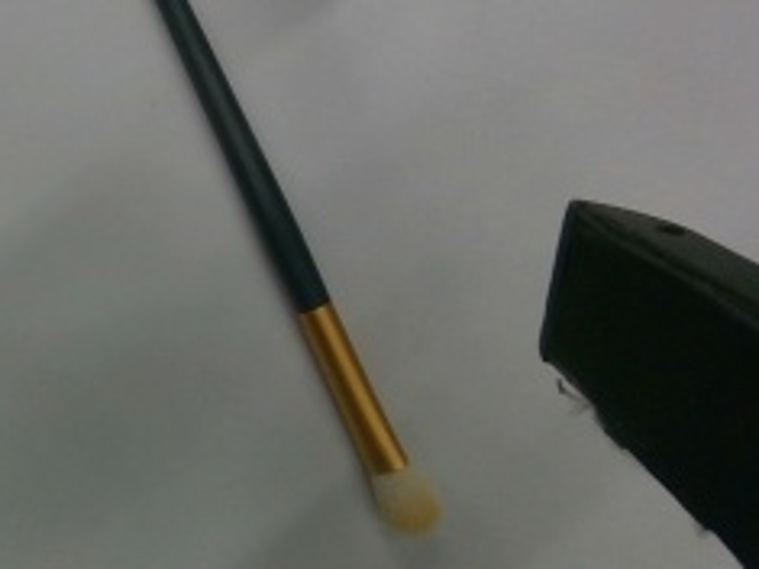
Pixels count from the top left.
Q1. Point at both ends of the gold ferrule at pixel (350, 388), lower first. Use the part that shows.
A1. (390, 472) and (312, 310)

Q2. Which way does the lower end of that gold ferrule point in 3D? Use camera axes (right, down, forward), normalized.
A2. x=0.40, y=0.89, z=0.21

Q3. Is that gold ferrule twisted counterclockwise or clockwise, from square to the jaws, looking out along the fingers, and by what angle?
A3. counterclockwise by 27°

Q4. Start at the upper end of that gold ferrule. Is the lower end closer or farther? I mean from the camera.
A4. farther

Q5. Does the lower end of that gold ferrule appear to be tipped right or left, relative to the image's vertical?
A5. right

